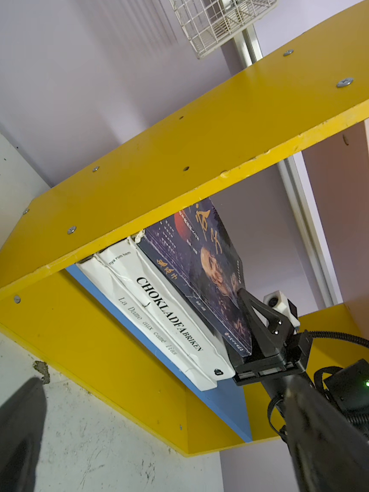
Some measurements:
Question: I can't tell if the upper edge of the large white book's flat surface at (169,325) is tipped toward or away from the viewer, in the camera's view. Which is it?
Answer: Toward

